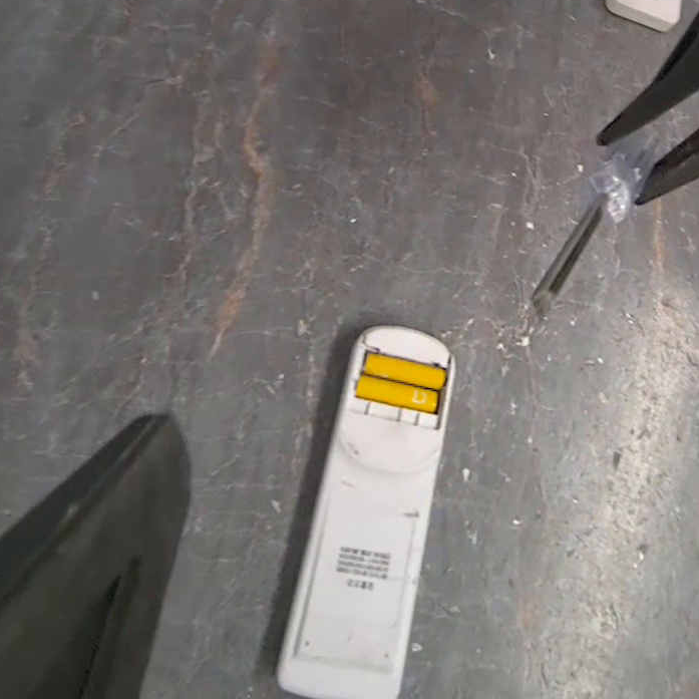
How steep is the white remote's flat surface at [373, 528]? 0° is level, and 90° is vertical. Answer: 1 deg.
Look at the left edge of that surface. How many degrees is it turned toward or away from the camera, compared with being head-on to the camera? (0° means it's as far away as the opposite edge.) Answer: 7 deg toward the camera.
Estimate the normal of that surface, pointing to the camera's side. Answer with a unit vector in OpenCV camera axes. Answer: (0.09, -0.09, -0.99)
